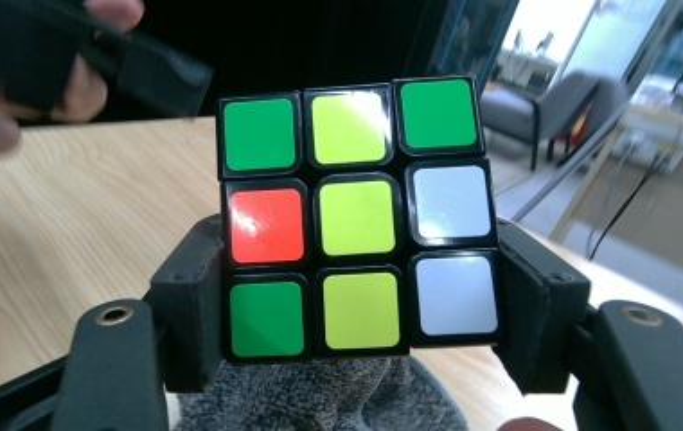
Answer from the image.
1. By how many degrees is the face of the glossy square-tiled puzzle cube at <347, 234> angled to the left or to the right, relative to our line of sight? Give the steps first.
Normal (right, down, forward): x=0.01, y=-0.12, z=-0.99
Result: 2 degrees to the right
